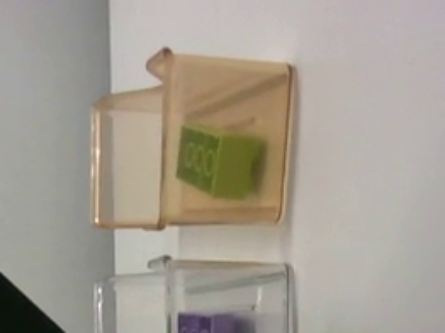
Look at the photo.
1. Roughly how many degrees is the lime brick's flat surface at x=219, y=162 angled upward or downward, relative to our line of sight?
1° up
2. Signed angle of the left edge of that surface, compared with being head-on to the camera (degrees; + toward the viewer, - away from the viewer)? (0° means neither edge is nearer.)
27
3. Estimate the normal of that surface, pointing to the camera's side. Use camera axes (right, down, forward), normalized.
(0.46, -0.01, -0.89)
